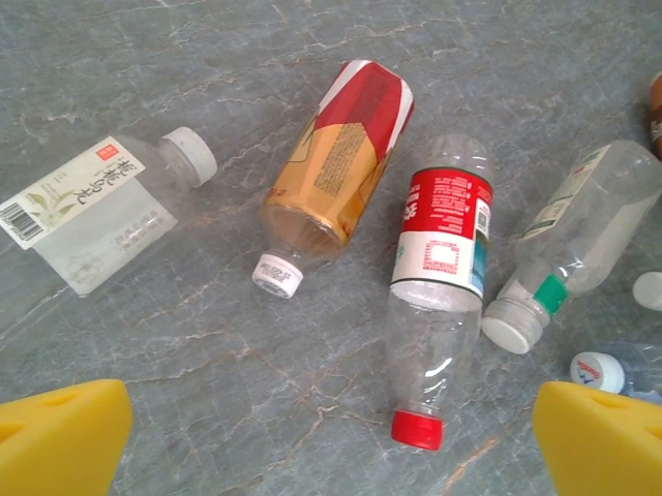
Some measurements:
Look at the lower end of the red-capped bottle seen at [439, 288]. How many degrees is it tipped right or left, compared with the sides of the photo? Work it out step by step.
Ends: lower [417, 447]; upper [459, 136]
Result: left by 8 deg
